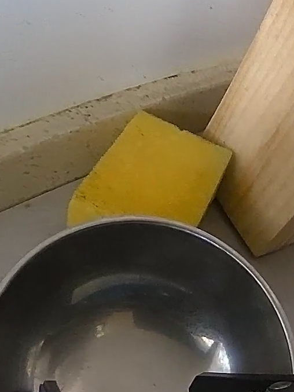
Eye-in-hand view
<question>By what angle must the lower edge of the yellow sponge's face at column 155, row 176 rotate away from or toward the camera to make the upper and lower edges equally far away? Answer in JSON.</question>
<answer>{"turn": "away", "degrees": 41}</answer>
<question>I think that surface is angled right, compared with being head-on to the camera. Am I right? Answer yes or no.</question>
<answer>yes</answer>
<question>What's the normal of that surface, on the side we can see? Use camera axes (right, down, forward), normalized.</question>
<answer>[0.18, -0.61, -0.78]</answer>
